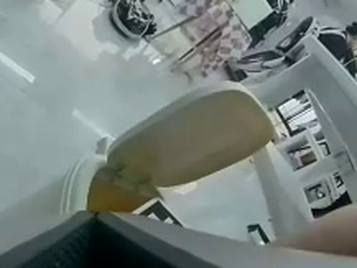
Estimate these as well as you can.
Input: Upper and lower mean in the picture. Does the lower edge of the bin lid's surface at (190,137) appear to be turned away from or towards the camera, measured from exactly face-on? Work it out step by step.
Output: Normal (right, down, forward): (0.14, 0.81, -0.56)
Result: Away from the camera
